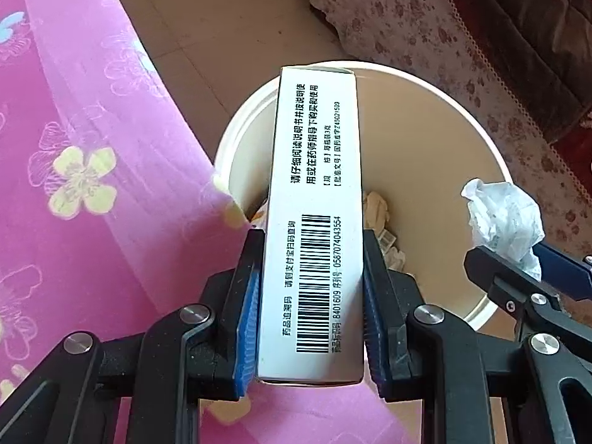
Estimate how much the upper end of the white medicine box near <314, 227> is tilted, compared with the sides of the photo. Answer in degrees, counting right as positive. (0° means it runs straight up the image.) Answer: 1
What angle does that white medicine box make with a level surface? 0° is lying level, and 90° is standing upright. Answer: 1°
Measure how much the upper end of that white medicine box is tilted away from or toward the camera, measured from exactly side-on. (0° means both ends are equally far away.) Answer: away by 25°
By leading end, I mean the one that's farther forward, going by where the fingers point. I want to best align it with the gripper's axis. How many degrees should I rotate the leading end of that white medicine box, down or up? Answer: turn it down by 42°
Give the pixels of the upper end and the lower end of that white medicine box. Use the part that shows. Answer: <317, 66> and <310, 386>
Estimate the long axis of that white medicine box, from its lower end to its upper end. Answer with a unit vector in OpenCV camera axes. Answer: (0.04, -0.93, 0.37)
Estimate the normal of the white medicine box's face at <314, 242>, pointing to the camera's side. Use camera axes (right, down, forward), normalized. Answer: (0.09, -0.36, -0.93)
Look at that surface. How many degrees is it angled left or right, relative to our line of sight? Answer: right by 8°
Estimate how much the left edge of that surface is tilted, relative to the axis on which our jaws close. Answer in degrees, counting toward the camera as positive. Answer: 6
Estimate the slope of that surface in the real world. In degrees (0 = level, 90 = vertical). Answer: 6°
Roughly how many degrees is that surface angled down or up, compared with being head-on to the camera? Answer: up by 18°
